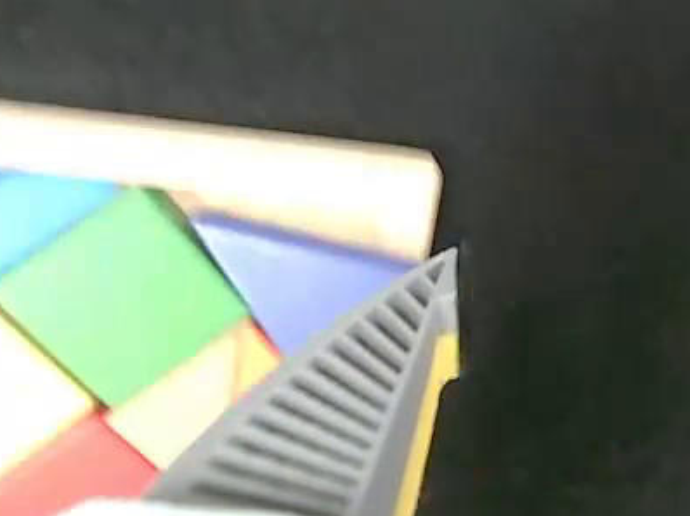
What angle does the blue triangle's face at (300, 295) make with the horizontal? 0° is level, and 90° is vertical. 5 degrees
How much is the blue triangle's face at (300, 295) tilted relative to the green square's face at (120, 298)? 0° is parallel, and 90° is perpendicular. 5 degrees
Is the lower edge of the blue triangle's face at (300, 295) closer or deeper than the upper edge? deeper
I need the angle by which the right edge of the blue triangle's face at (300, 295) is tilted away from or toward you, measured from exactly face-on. 5 degrees toward
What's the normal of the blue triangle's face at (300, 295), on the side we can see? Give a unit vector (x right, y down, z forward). [-0.03, 0.29, -0.96]
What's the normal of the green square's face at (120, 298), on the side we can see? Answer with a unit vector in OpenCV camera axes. [0.03, 0.36, -0.93]
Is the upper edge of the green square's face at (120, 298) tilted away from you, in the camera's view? no
